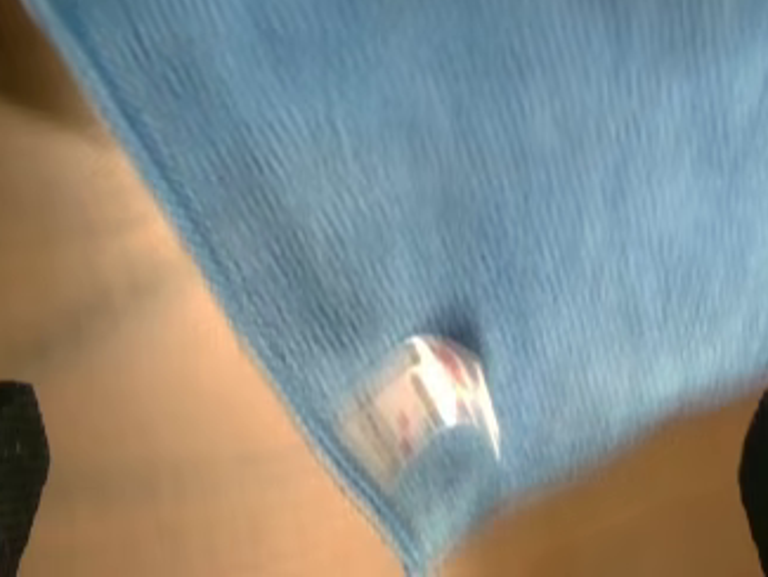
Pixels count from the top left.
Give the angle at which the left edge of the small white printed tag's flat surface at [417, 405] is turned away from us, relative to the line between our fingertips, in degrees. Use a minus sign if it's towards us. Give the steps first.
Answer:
Normal (right, down, forward): [0.21, 0.60, -0.77]
Line between the fingertips: [1.00, 0.01, 0.00]
Result: -12
